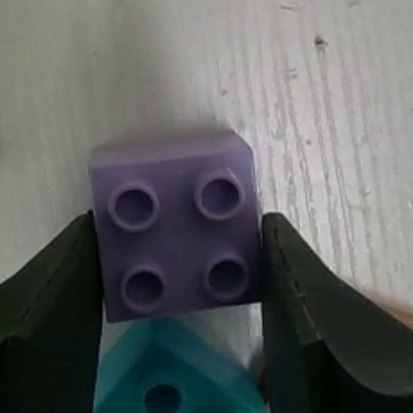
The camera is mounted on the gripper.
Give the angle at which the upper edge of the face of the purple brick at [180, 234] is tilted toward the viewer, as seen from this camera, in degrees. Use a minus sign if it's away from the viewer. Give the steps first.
Normal (right, down, forward): x=0.09, y=0.17, z=-0.98
Result: 12

